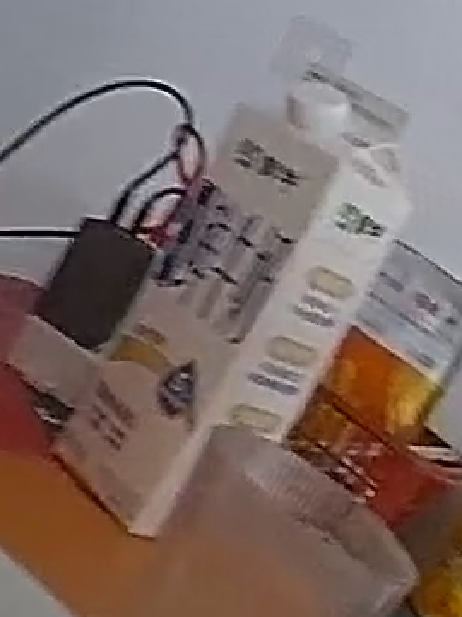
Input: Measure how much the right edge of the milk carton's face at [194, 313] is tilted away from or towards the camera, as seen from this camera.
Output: towards by 36°
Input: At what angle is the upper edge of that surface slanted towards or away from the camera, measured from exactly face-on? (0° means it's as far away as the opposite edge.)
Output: away by 14°
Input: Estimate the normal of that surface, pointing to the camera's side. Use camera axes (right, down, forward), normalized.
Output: [-0.56, -0.20, -0.81]
